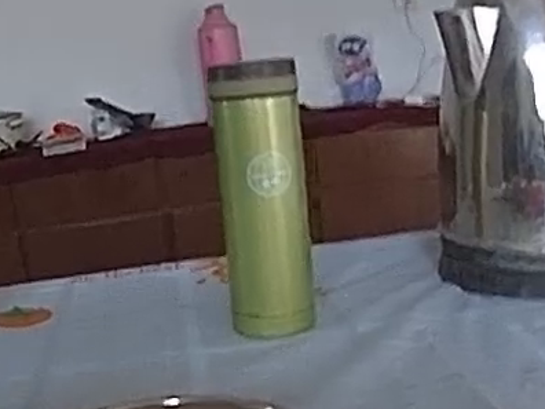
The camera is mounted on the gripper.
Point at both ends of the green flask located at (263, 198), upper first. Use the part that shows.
(248, 60) and (276, 336)
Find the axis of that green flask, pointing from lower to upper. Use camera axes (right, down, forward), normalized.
(-0.10, -0.99, -0.14)
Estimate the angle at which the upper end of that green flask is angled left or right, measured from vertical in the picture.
6 degrees left
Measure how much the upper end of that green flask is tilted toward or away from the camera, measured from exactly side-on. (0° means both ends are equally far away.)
8 degrees toward
